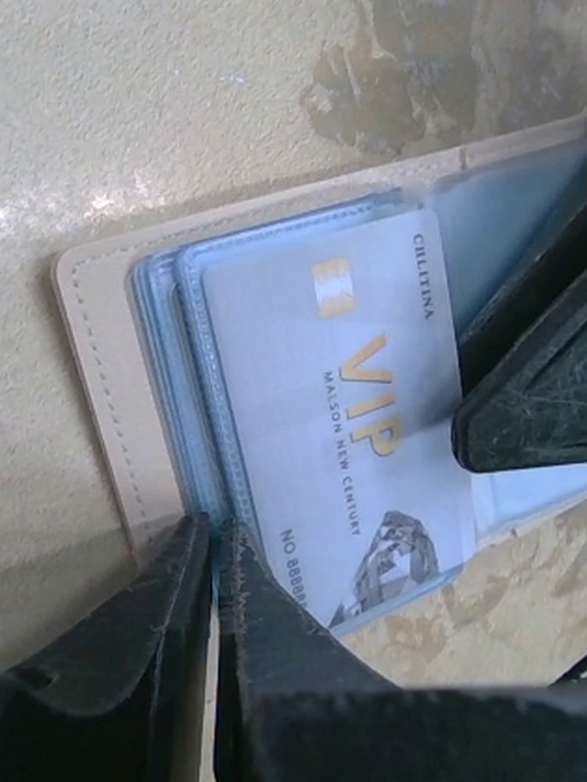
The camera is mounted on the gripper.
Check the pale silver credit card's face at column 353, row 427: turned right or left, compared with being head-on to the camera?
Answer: Right
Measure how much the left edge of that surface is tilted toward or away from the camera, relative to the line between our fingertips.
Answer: 23° toward
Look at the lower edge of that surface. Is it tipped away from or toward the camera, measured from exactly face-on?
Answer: Away
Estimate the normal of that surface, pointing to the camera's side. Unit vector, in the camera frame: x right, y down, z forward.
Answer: (0.46, 0.15, -0.88)
